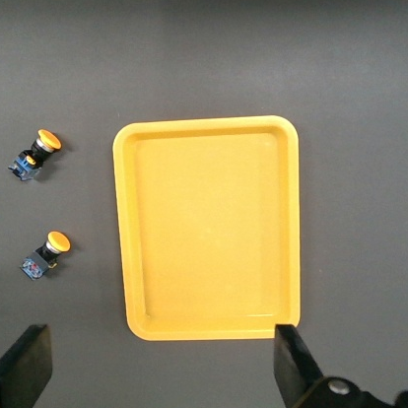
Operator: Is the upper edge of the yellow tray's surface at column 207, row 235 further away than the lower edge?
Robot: no
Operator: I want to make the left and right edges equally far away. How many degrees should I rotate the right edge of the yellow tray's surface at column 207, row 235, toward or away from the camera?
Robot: 0°
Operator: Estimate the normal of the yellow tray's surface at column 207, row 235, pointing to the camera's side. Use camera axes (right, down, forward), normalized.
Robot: (0.00, 0.14, -0.99)
